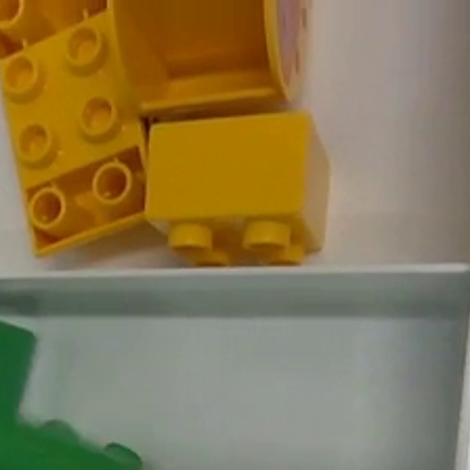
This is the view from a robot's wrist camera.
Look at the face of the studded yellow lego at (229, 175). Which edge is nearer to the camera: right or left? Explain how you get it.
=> Normal (right, down, forward): x=-0.23, y=-0.20, z=-0.95
Result: Right.
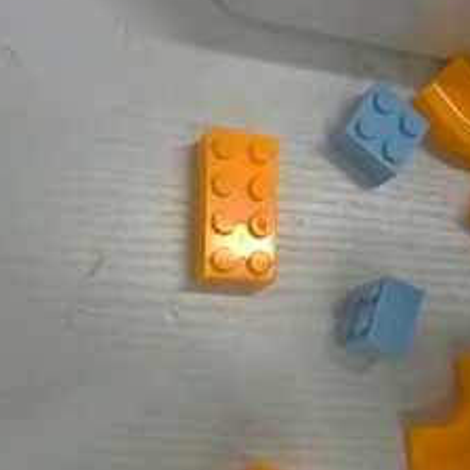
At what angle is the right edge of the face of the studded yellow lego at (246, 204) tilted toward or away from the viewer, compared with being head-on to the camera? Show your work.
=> Normal (right, down, forward): x=0.31, y=-0.21, z=-0.93
Result: 19° away.
